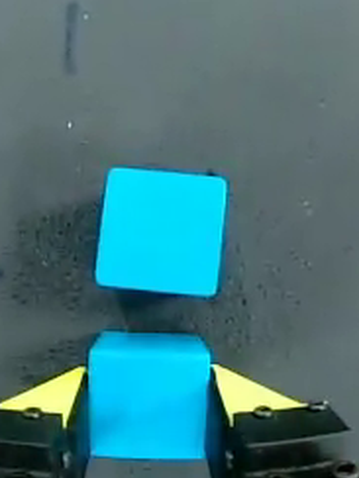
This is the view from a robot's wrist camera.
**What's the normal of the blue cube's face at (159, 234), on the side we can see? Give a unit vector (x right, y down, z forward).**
(0.04, -0.08, -1.00)

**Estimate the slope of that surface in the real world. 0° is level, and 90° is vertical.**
1 deg

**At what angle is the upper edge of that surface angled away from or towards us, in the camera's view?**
away from us by 5 deg

